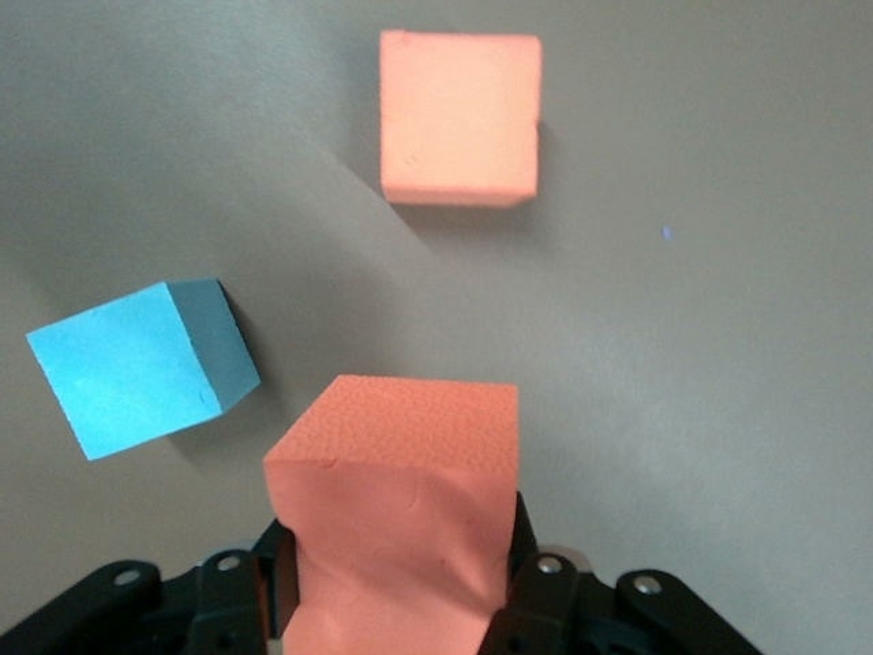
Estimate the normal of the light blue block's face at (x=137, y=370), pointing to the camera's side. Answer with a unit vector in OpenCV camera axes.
[0.05, 0.13, -0.99]
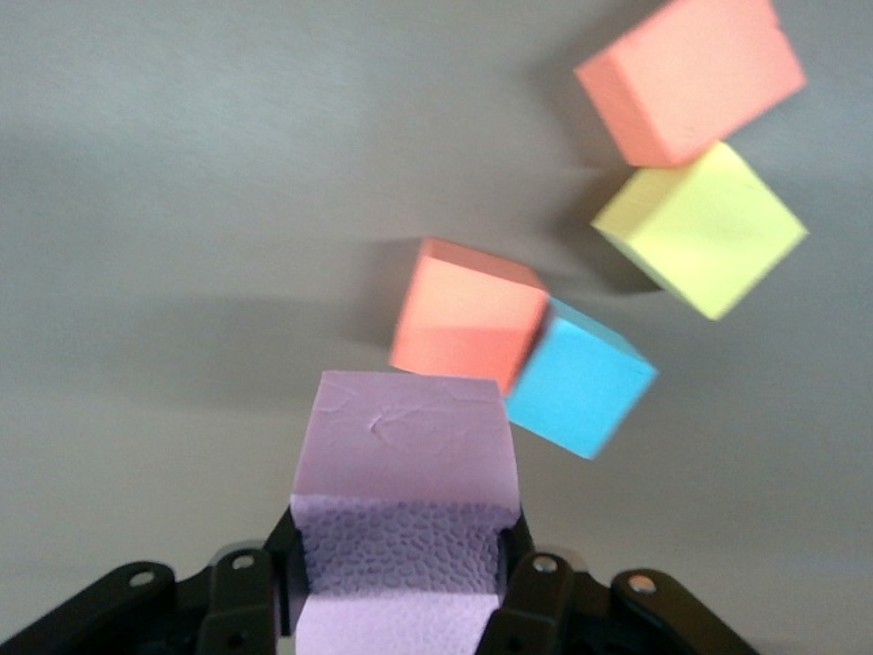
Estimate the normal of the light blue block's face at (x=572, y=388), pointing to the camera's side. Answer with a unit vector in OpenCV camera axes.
[-0.01, 0.30, -0.95]
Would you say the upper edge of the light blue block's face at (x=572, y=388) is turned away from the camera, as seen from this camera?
nope
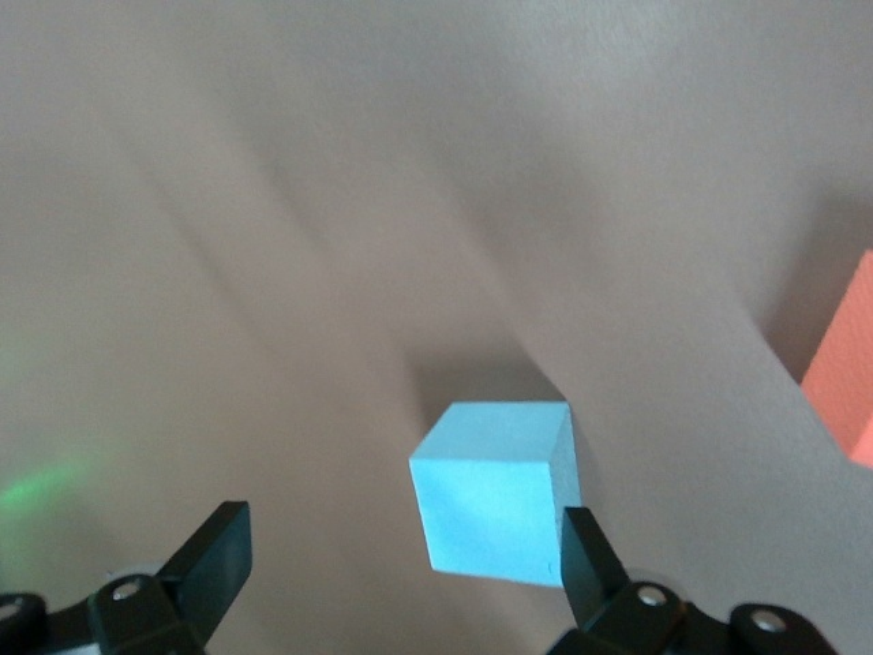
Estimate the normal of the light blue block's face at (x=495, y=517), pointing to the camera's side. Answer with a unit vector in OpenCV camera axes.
[-0.36, 0.28, -0.89]
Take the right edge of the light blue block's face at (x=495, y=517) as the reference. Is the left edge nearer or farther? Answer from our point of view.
farther
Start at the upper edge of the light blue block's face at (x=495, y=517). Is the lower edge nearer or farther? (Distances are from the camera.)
farther
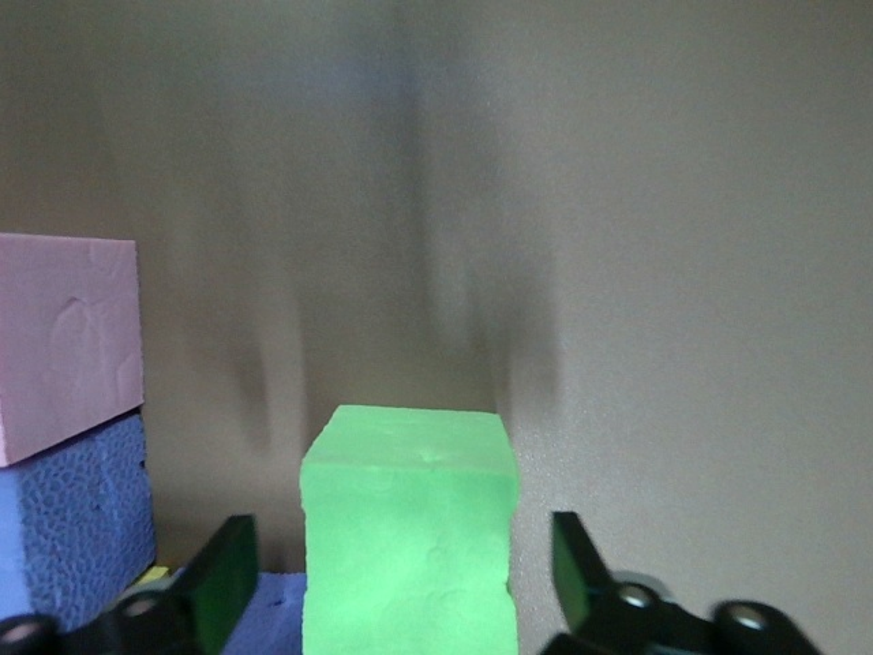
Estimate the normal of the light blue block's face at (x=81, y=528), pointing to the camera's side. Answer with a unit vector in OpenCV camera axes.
[1.00, -0.04, -0.04]
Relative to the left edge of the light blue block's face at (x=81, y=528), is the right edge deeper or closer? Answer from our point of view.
deeper
